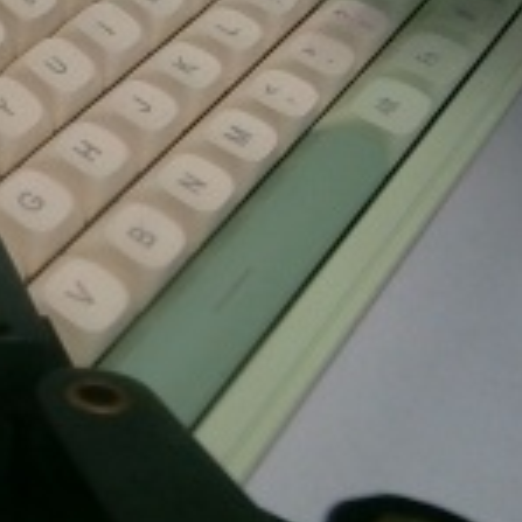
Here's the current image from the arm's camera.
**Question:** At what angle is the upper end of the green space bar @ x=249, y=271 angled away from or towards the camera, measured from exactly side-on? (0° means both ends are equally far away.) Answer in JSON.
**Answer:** {"direction": "away", "degrees": 46}

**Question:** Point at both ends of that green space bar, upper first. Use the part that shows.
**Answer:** x=371, y=129 and x=139, y=398

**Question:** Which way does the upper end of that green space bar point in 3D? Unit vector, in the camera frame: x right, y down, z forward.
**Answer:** [0.43, -0.56, 0.70]

